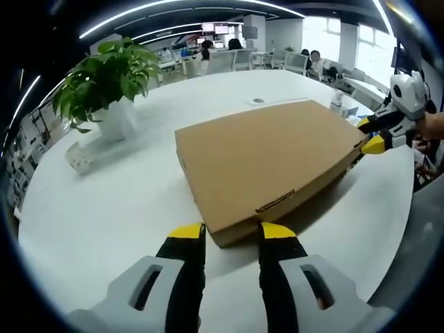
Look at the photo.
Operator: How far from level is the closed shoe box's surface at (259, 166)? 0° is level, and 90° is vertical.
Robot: 1°.
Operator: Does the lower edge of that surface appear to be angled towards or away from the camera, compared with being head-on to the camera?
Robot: Towards.
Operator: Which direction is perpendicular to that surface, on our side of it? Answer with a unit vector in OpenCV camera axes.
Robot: (-0.07, -0.67, -0.74)
